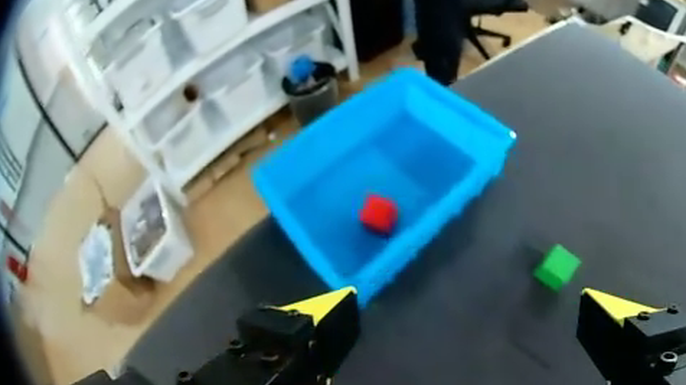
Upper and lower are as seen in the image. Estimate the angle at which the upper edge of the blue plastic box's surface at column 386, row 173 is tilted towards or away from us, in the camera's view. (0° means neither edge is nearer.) 34 deg away from us
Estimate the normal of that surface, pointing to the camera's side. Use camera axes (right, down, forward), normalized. (-0.21, -0.50, -0.84)
